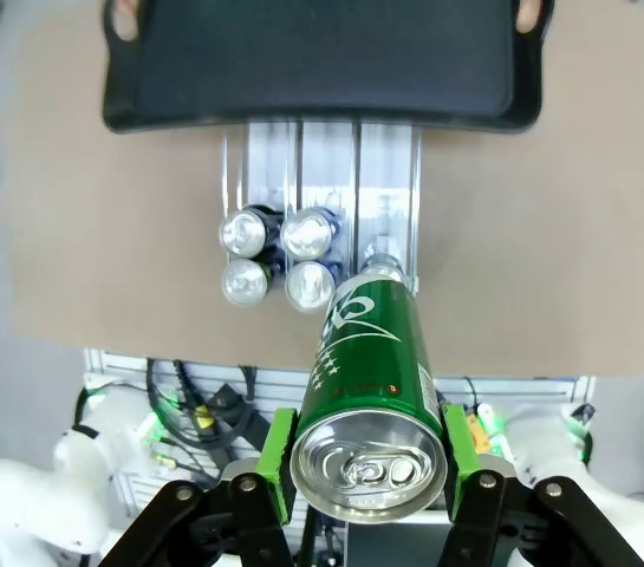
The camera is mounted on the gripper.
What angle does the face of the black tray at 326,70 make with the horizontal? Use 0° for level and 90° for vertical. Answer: 1°.
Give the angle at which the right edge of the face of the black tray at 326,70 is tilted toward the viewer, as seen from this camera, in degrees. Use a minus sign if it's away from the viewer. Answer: 8
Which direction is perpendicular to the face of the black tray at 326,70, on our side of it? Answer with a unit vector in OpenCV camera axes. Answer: x=-0.14, y=0.17, z=-0.98
